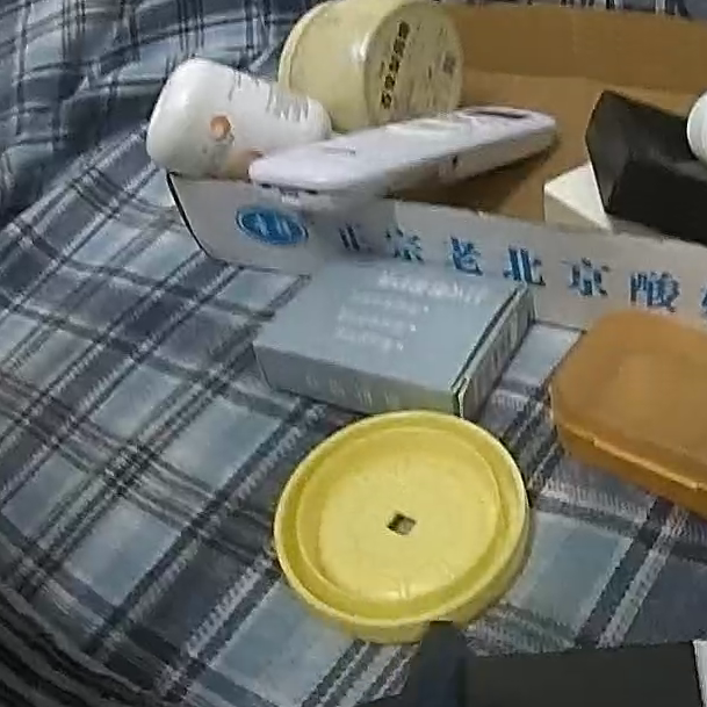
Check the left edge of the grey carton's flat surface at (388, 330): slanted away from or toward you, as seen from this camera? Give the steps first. Normal (right, down, forward): [-0.25, -0.71, -0.66]
Result: away
